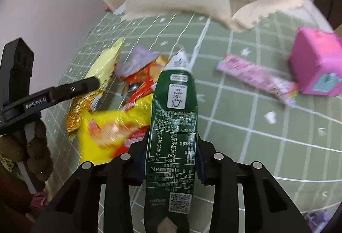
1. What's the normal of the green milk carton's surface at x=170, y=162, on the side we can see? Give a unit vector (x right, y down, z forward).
x=0.05, y=-0.29, z=-0.96
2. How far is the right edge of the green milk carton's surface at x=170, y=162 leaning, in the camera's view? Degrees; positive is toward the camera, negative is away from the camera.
-2
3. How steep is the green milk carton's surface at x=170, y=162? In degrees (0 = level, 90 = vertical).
21°
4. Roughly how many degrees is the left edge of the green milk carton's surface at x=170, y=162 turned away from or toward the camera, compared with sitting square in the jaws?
3° toward
